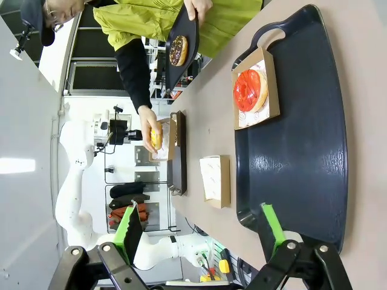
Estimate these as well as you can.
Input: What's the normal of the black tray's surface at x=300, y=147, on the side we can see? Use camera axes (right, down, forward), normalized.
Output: [-0.94, -0.01, -0.33]
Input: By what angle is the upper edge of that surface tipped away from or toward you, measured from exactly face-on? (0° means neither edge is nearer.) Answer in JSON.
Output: {"direction": "away", "degrees": 1}
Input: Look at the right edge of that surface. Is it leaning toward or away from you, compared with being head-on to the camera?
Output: Toward.
